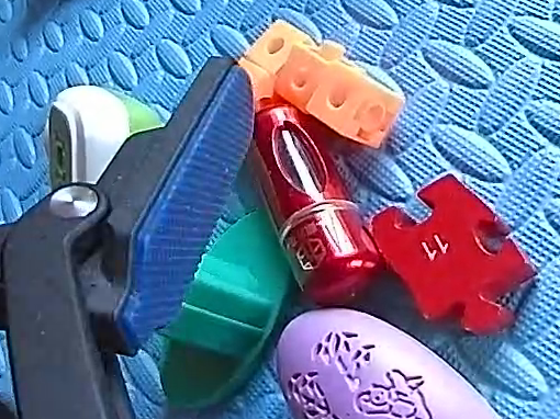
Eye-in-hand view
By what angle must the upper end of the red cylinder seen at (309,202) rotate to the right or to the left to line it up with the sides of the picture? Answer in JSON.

{"turn": "right", "degrees": 23}

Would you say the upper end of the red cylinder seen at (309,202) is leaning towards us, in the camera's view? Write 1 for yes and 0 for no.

0

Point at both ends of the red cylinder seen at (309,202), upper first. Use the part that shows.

(269,101) and (354,300)

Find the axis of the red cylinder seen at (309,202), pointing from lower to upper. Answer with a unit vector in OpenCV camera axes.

[-0.28, -0.79, 0.55]

